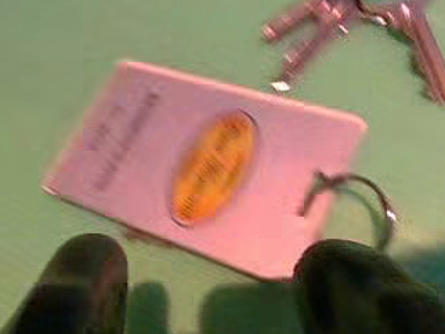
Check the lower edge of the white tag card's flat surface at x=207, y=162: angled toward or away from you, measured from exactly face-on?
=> toward me
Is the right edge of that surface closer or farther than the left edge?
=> closer
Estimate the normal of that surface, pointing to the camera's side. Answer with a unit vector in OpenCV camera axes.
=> (-0.27, -0.48, -0.84)
